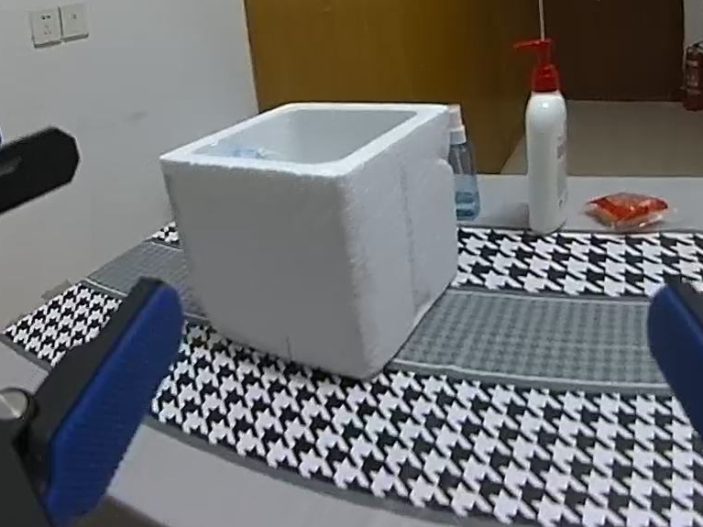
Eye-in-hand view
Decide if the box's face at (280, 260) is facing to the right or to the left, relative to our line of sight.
Left.
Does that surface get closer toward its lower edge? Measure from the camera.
No.
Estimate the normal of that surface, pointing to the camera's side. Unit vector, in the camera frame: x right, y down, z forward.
(-0.49, 0.46, -0.73)
